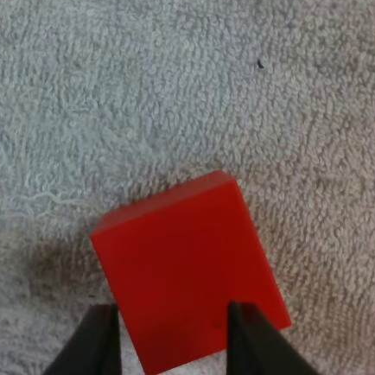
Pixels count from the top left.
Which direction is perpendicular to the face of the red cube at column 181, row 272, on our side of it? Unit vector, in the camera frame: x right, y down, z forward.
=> [0.07, 0.12, -0.99]
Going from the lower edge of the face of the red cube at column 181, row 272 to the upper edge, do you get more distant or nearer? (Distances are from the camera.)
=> Nearer
